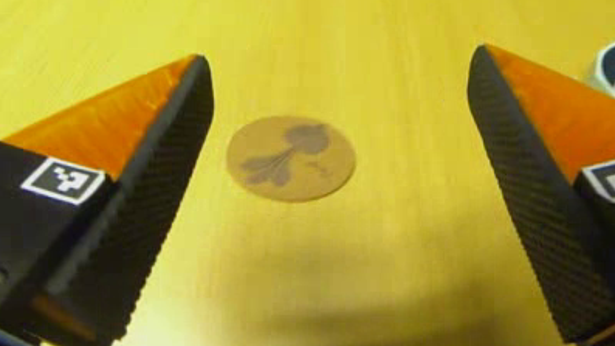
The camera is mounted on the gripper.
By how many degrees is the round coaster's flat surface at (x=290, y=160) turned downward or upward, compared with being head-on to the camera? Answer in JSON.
{"direction": "up", "degrees": 31}

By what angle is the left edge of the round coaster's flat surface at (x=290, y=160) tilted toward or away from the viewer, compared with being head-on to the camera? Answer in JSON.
{"direction": "none", "degrees": 0}

